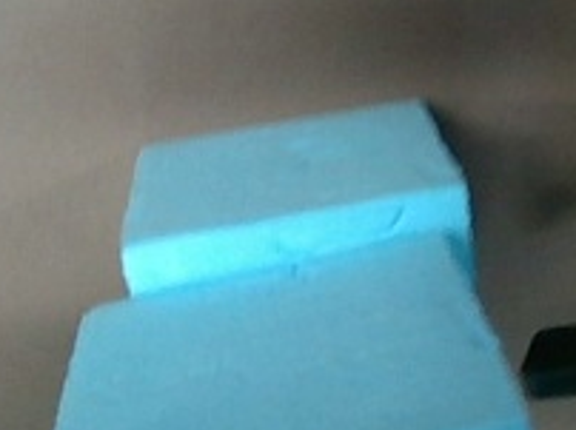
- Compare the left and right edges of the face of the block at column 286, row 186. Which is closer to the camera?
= The right edge.
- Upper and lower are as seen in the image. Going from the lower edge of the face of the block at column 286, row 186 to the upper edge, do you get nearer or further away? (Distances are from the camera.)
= Further away.
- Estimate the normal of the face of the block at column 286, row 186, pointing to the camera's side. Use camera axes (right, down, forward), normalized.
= [-0.15, -0.92, -0.37]
